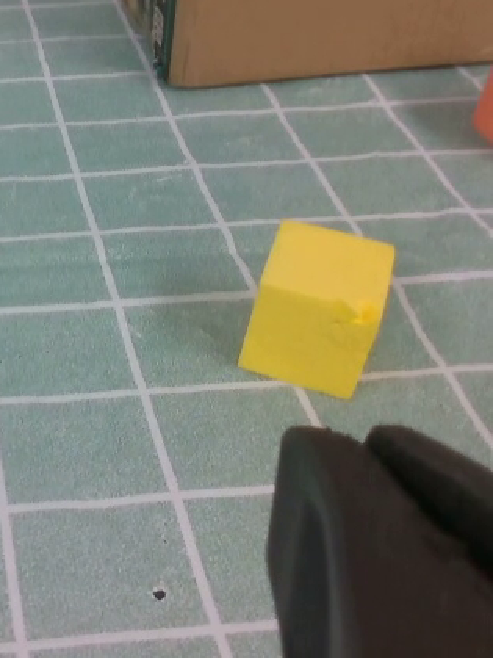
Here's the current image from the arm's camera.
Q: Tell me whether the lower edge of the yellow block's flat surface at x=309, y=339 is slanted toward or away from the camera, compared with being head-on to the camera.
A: away from the camera
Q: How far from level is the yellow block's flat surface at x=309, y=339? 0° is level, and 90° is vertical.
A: 87°
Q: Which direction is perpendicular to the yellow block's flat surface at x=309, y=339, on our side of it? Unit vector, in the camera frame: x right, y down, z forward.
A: (-0.22, 0.59, -0.77)
